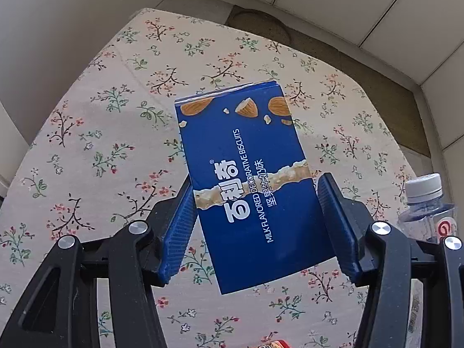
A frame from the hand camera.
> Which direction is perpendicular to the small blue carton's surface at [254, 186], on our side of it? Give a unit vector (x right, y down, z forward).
(-0.03, -0.19, -0.98)
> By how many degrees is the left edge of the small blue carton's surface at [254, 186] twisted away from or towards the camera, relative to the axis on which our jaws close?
Towards the camera by 4 deg.
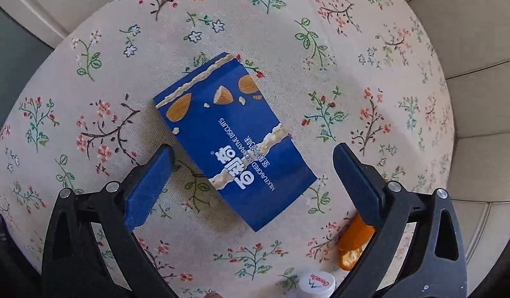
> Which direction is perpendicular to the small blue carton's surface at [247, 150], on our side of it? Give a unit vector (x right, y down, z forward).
(0.31, 0.13, -0.94)
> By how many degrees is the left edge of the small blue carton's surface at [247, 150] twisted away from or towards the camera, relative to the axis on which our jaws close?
Towards the camera by 17 deg.
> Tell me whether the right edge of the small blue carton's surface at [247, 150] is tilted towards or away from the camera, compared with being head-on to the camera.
Away from the camera.
